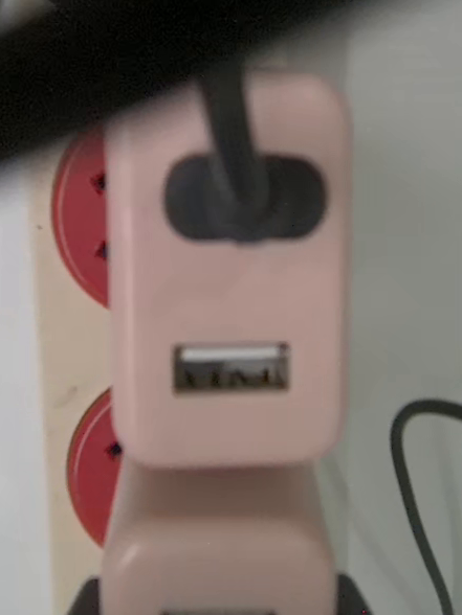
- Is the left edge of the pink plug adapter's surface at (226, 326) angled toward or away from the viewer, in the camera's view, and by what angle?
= 0 deg
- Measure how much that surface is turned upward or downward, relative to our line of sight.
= 14 deg down
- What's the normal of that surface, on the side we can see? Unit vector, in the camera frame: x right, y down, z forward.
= (0.01, 0.22, -0.98)
